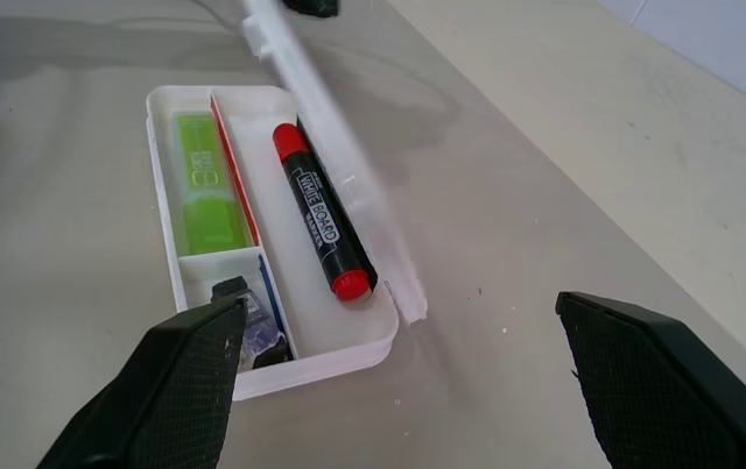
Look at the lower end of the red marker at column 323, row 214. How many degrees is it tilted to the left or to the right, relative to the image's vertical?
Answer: 23 degrees right
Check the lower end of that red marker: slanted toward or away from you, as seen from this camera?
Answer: toward
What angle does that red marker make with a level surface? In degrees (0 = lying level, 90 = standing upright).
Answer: 0 degrees
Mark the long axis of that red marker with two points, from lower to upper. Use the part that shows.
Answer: column 359, row 299 and column 284, row 123
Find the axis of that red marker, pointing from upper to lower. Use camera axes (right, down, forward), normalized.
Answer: [0.36, 0.72, -0.60]
